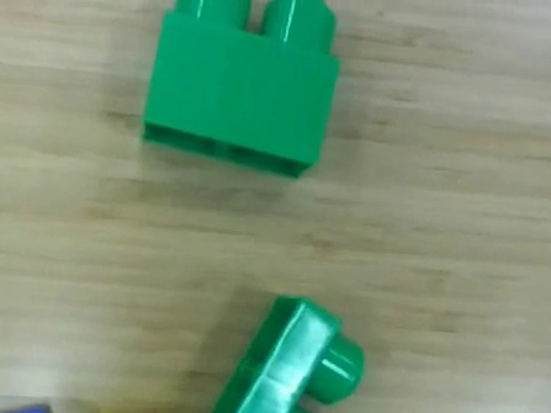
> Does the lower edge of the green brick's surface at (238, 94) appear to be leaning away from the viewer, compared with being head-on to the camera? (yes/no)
no
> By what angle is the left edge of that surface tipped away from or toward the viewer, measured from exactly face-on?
toward by 6°
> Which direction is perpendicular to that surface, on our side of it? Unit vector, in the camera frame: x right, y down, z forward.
x=0.14, y=-0.08, z=-0.99
